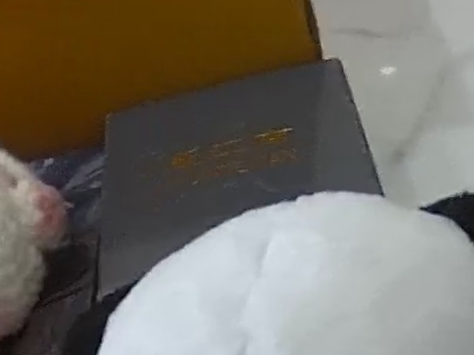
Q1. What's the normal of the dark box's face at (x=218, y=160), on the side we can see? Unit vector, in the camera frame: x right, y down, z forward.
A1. (-0.23, -0.70, -0.68)

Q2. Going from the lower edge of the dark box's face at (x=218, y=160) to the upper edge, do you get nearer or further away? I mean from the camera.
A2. Further away

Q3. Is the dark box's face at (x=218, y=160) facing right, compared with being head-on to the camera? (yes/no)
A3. No

